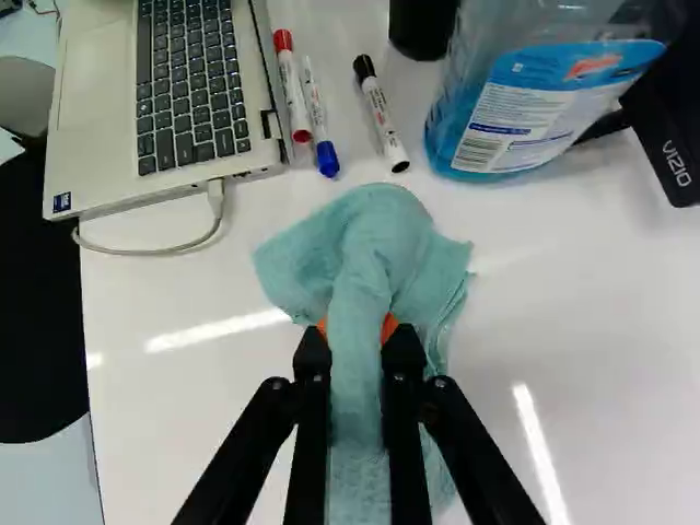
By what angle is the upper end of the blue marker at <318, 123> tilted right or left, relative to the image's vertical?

left by 12 degrees

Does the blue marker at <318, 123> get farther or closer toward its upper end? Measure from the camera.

farther

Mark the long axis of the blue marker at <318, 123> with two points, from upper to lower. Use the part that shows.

<303, 56> and <330, 178>

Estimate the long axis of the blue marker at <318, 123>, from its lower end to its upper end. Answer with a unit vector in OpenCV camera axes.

[-0.21, -0.95, 0.21]

